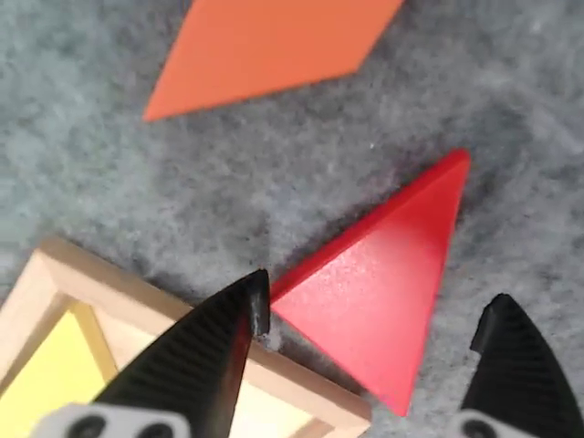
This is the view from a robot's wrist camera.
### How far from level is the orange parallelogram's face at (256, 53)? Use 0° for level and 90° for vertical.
1 degree

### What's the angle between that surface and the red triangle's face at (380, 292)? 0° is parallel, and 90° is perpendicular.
4 degrees

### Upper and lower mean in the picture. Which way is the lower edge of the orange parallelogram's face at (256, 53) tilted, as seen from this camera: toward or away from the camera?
Away

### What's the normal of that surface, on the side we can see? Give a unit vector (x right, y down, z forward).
[-0.01, 0.54, -0.84]

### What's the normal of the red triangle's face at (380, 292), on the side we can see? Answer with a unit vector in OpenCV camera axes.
[-0.03, 0.49, -0.87]

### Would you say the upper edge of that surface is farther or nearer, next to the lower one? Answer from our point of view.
Nearer

